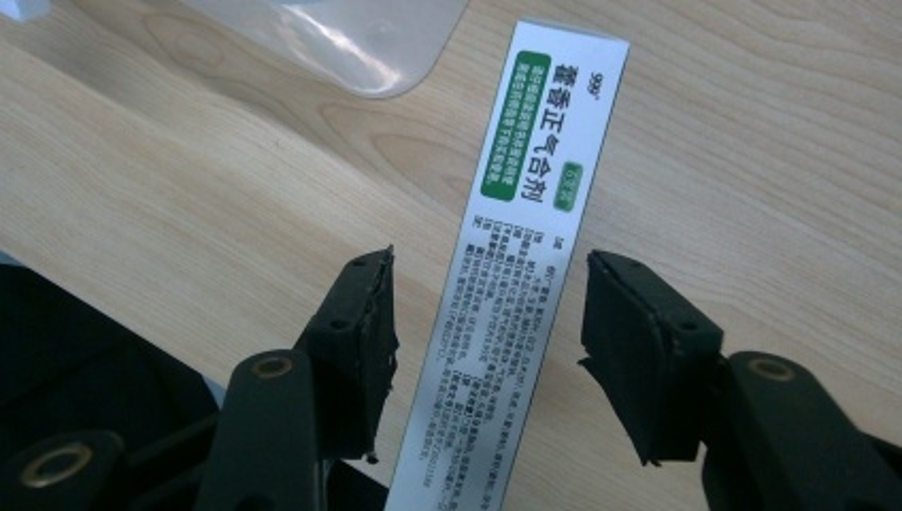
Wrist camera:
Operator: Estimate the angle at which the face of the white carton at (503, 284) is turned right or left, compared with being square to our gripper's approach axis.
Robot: 8° left
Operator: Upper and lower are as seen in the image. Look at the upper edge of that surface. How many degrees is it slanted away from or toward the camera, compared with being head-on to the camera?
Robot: 4° toward the camera
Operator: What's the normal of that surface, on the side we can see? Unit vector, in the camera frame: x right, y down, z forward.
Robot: [-0.12, 0.01, -0.99]
